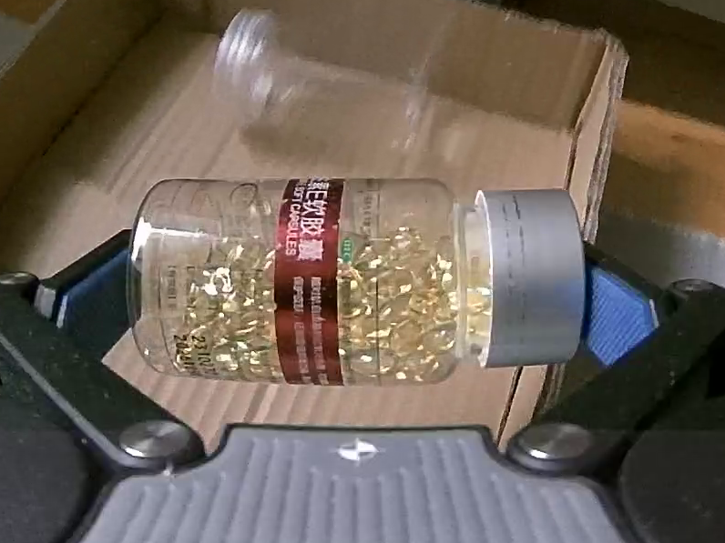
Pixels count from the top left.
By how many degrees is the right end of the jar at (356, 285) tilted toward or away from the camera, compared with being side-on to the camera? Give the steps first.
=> Ends: right (584, 270); left (128, 285)
Axis, left to right (right, down, forward): (1.00, -0.03, 0.02)
Result: Away by 1 degree.
